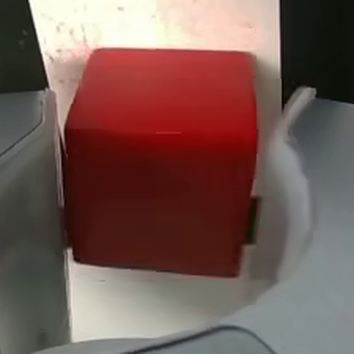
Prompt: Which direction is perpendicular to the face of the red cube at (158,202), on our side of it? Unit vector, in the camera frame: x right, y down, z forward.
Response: [-0.03, 0.46, -0.89]

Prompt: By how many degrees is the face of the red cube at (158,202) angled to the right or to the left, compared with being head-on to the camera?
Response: 4° to the left

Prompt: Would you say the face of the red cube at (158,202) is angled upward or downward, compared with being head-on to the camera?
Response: Downward

